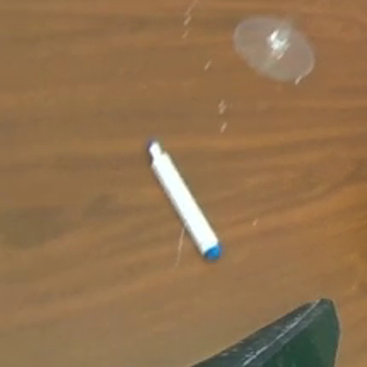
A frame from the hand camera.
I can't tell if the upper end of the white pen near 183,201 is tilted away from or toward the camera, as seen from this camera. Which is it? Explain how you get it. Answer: Ends: upper 148,142; lower 216,258
Axis, lower to upper (right, down, forward): (-0.41, -0.78, 0.47)
Result: away
